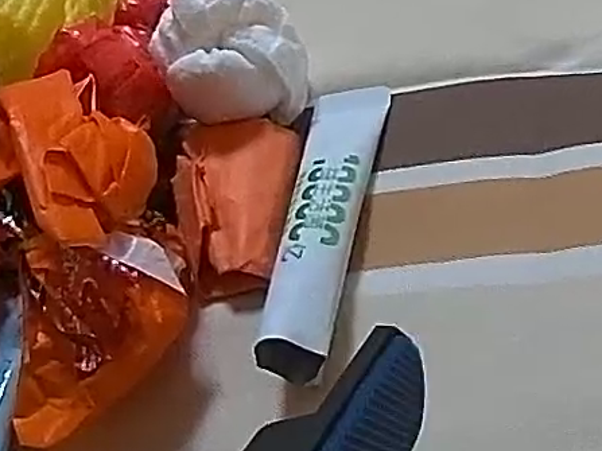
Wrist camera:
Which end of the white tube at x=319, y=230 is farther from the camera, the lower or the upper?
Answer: Upper.
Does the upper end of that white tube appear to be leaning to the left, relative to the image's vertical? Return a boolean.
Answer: False
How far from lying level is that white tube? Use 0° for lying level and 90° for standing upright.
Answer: 9 degrees.
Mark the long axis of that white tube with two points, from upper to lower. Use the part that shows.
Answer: x=358, y=80 and x=287, y=381
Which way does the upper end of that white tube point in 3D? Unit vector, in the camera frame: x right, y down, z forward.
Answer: [0.19, -0.66, 0.73]
